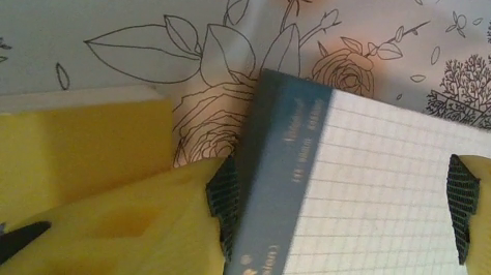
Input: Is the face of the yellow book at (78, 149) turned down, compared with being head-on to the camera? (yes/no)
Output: yes
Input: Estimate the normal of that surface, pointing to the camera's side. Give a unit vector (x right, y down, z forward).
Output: (0.44, 0.26, -0.86)
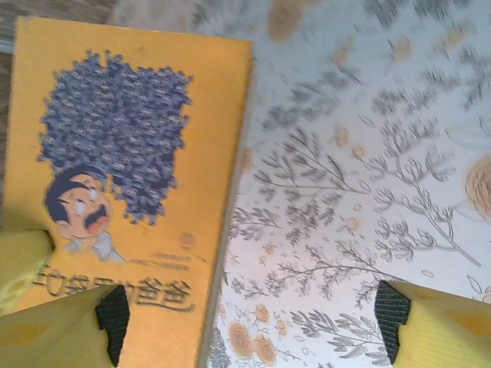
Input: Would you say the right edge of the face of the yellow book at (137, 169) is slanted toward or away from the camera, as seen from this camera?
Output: toward the camera
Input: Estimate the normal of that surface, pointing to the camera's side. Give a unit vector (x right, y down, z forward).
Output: (-0.20, 0.04, -0.98)
